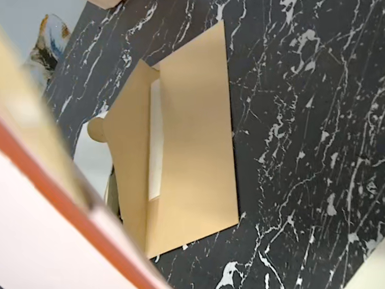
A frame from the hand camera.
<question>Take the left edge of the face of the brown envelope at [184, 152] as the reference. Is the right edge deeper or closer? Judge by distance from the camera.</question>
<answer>Closer</answer>
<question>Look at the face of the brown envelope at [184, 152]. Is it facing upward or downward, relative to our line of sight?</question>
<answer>Upward</answer>
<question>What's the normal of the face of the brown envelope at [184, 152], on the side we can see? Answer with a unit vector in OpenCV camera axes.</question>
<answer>(-0.70, -0.38, -0.61)</answer>
